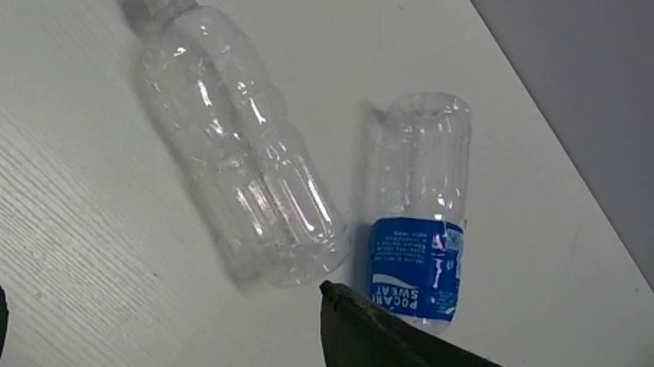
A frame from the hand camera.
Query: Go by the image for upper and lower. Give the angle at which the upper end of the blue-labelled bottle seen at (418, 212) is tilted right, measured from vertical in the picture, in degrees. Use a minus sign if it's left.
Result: 4
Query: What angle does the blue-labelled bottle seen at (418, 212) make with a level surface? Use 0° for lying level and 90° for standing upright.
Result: 3 degrees.
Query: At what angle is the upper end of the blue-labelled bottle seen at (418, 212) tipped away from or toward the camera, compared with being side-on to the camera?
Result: 16 degrees away.
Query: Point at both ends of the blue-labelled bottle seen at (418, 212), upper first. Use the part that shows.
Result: (427, 93) and (409, 330)
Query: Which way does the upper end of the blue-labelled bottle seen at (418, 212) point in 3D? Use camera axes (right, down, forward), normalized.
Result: (0.09, -0.95, 0.30)
